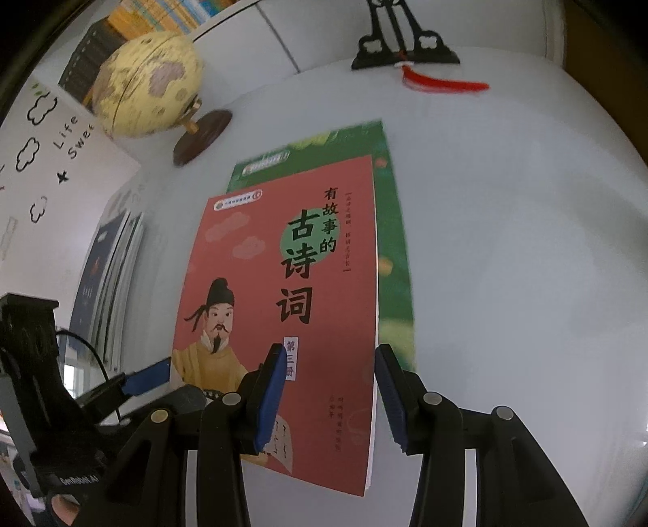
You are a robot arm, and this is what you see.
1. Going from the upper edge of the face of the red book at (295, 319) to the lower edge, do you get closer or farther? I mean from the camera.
Closer.
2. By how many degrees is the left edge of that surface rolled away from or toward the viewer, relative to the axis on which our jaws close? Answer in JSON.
{"direction": "away", "degrees": 18}
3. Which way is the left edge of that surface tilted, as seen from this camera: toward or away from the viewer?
Away.
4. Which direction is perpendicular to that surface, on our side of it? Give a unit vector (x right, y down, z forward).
x=-0.32, y=-0.44, z=-0.84
